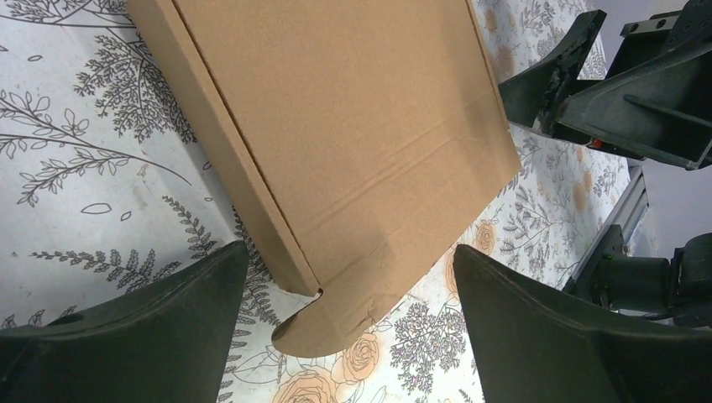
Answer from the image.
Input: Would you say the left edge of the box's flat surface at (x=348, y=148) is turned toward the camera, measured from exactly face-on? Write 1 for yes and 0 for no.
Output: 1
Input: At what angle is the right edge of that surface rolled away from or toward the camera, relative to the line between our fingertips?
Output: 40° away
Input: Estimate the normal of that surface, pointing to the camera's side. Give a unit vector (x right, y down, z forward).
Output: (0.64, -0.08, -0.76)
